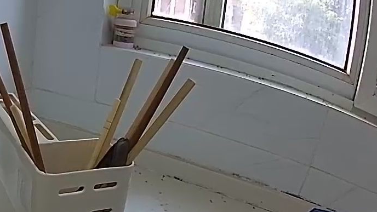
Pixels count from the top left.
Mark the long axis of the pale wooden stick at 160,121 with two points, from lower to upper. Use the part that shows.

126,161 and 192,80

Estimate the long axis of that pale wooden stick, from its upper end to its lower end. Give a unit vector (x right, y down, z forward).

[-0.63, 0.75, 0.17]

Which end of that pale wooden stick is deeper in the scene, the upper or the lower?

lower

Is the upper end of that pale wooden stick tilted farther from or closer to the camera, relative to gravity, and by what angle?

0 degrees

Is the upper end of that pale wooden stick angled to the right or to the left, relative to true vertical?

right

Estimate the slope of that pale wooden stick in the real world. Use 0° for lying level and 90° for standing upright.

63 degrees

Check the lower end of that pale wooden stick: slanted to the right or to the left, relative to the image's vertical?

left

